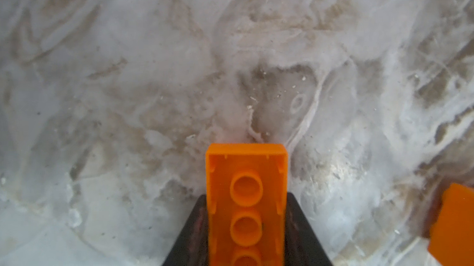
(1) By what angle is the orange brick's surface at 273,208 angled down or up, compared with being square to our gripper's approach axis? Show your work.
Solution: Normal (right, down, forward): x=-0.10, y=0.18, z=-0.98
Fingers: x=0.02, y=-0.61, z=0.79
Result: 27° up
